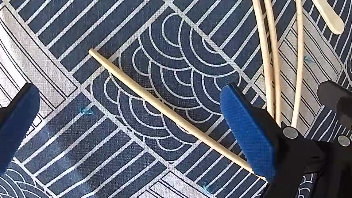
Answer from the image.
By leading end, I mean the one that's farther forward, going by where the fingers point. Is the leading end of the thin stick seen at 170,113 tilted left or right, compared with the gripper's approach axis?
left
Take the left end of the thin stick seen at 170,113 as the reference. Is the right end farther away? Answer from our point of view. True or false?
true
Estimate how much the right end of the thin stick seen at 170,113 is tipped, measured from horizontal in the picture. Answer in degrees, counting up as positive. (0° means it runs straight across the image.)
-36
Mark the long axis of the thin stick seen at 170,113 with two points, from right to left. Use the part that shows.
253,170 and 89,49
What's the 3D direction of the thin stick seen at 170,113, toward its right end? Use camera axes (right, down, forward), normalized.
(0.76, 0.59, 0.27)
